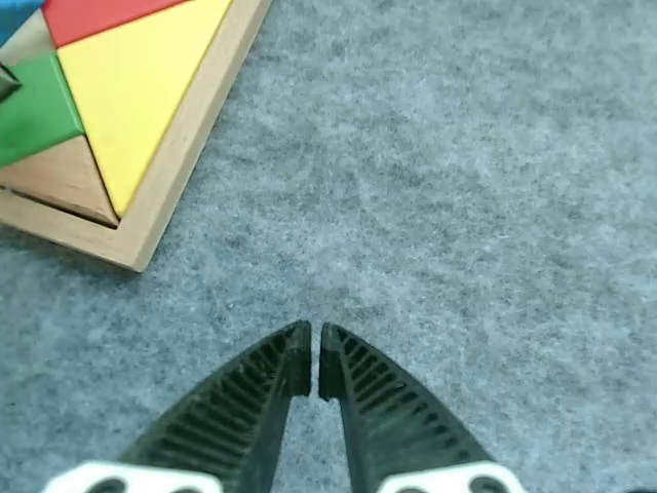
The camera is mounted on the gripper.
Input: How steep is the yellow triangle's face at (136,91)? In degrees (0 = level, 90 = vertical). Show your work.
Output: Normal (right, down, forward): (0.00, -0.27, -0.96)
Up: (-0.03, -0.27, -0.96)
Result: 2 deg.
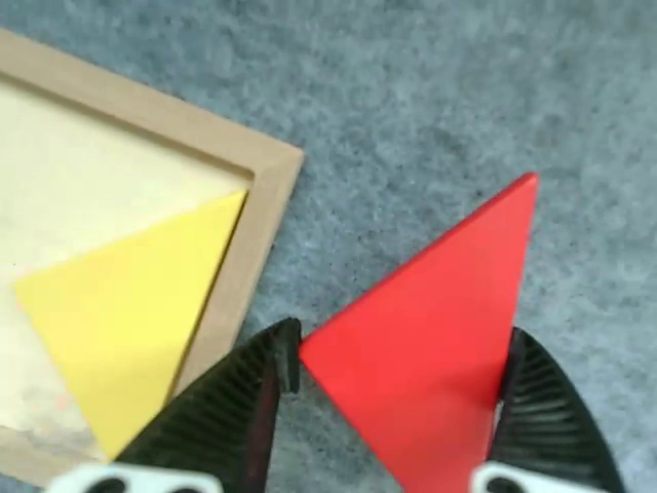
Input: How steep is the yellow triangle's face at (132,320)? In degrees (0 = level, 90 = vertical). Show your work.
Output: Normal (right, down, forward): (-0.02, 0.17, -0.99)
Up: (-0.02, 0.19, -0.98)
Result: 1 deg.
